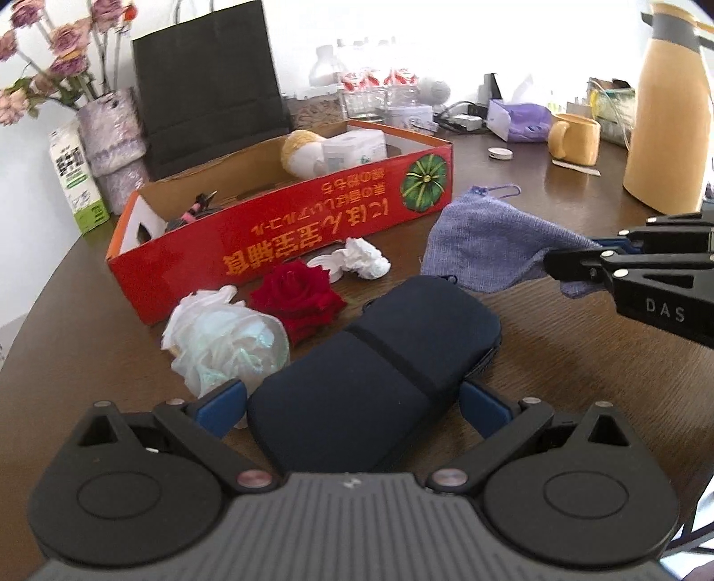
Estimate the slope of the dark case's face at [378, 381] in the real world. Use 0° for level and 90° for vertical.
8°
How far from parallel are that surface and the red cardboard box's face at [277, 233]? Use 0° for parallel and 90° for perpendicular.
86°
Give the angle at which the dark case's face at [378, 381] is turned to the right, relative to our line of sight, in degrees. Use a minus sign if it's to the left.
3
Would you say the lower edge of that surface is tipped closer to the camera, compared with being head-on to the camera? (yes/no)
yes
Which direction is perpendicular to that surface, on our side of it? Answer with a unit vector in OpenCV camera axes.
x=0.00, y=-0.74, z=-0.67
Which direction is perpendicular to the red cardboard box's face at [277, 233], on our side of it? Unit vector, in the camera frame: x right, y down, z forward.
x=0.49, y=0.54, z=-0.69
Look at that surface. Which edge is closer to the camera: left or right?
the left edge
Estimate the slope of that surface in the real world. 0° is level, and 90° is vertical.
87°
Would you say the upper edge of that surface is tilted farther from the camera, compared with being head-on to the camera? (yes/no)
no
